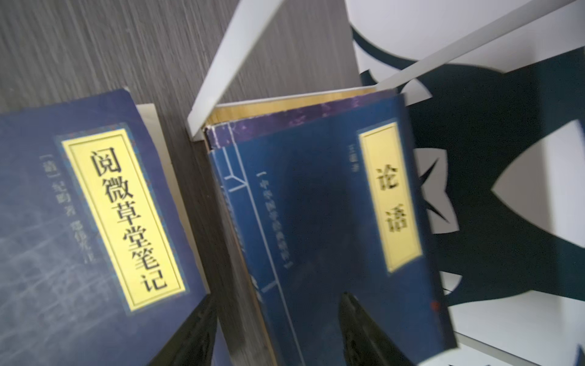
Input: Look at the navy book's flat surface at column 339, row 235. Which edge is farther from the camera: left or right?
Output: Right
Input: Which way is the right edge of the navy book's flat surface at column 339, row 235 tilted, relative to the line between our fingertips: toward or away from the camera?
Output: Away
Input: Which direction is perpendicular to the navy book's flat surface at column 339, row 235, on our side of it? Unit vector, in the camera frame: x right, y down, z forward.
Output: [0.45, 0.01, -0.89]
